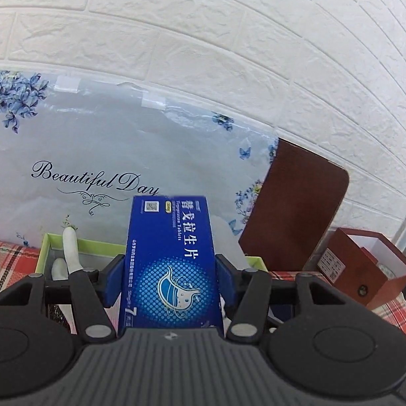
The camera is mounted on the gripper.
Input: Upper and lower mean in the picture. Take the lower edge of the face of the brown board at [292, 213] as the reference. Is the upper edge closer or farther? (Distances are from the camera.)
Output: closer
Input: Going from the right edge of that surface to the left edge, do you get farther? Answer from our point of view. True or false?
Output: false
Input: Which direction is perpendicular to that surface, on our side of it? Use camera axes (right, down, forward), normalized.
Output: x=0.27, y=0.47, z=-0.84
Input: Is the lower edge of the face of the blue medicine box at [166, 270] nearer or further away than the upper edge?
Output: nearer
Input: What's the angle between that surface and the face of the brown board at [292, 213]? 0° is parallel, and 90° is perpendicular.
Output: 68 degrees
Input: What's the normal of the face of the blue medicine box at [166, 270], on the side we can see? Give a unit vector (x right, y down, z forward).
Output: x=0.11, y=-0.63, z=-0.77
